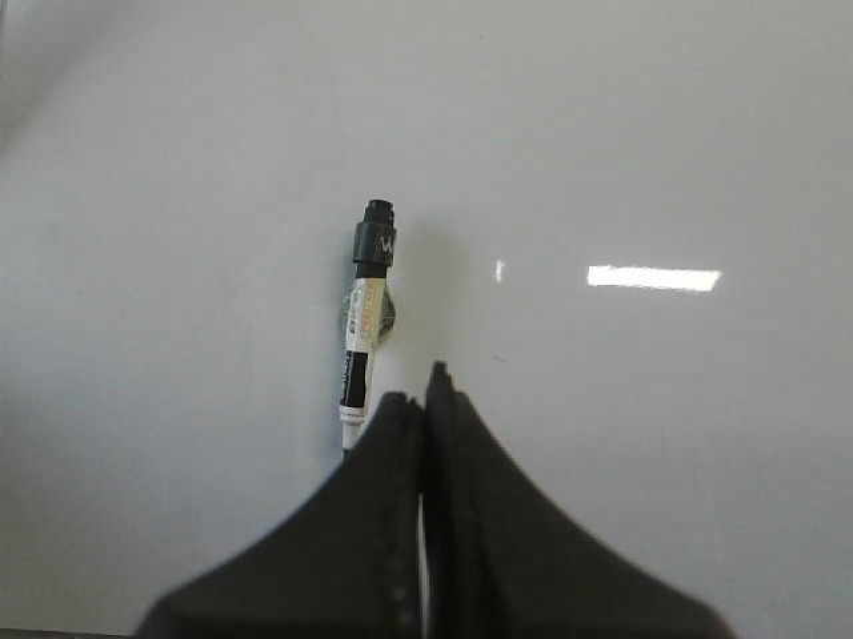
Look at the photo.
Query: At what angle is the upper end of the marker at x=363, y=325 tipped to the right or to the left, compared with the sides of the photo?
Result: 7 degrees to the right
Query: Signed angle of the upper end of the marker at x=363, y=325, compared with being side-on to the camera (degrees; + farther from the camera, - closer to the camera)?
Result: -3
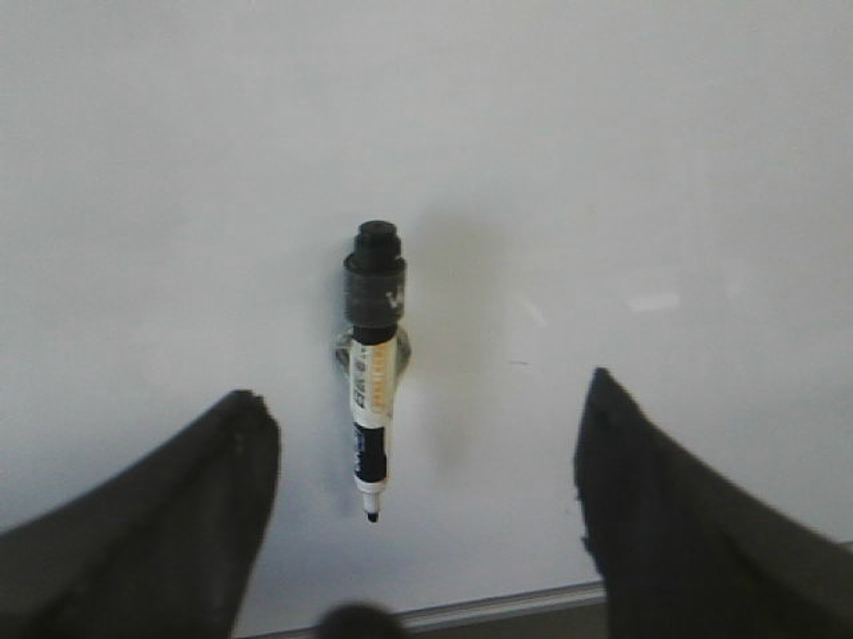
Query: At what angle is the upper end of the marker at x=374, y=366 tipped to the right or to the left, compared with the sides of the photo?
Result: 2 degrees to the right
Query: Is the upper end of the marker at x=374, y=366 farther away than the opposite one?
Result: nope
